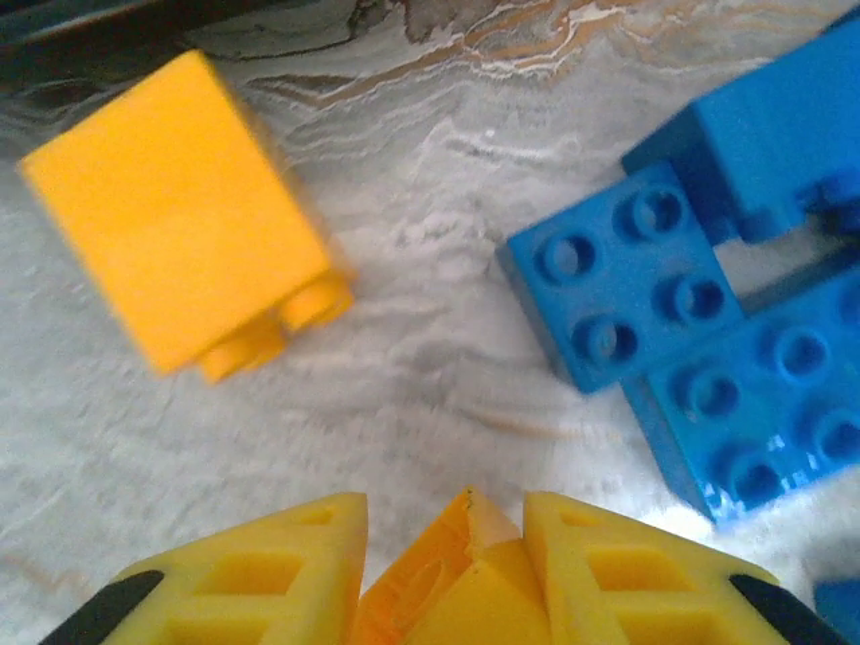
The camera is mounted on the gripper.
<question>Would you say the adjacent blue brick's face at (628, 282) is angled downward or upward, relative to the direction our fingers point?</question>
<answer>up</answer>
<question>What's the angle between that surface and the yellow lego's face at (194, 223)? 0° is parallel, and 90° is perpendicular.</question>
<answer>5 degrees</answer>
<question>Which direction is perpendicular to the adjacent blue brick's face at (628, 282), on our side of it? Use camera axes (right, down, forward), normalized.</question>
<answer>x=-0.10, y=0.06, z=-0.99</answer>
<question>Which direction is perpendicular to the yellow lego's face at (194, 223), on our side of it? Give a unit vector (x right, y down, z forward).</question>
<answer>x=-0.02, y=0.04, z=-1.00</answer>
